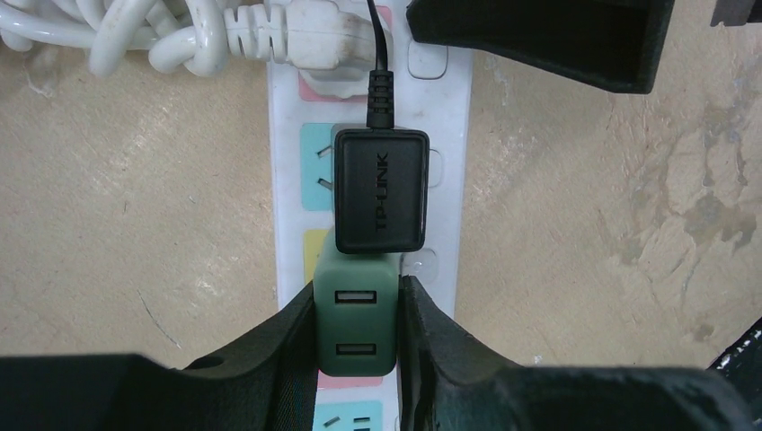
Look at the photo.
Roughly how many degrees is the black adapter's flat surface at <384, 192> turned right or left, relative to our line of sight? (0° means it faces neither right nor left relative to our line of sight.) 7° right
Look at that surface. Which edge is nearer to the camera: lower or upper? Upper
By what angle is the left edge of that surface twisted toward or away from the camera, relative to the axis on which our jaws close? 6° toward
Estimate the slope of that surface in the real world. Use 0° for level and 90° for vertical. 2°
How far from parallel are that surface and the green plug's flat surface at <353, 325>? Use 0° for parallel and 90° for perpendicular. 4°
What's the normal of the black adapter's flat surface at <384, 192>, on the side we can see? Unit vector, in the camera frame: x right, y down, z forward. x=0.11, y=0.21, z=-0.97
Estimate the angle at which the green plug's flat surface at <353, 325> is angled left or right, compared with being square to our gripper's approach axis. 4° right
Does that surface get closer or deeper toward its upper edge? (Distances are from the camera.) Closer
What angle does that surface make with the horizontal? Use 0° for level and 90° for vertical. 4°
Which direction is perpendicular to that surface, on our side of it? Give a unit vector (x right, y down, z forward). x=0.05, y=0.22, z=-0.97
